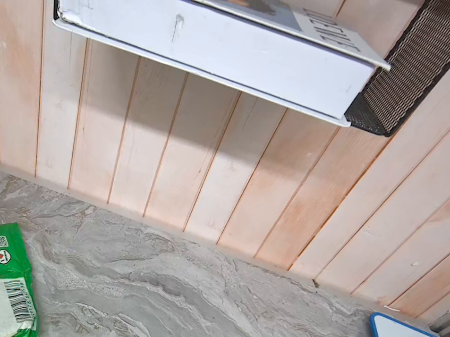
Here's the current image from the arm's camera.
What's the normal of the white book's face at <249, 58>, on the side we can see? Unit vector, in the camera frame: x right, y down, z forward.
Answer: [0.01, 0.45, -0.89]
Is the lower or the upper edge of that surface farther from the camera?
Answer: lower
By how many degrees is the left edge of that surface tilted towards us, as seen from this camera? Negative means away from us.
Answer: 3
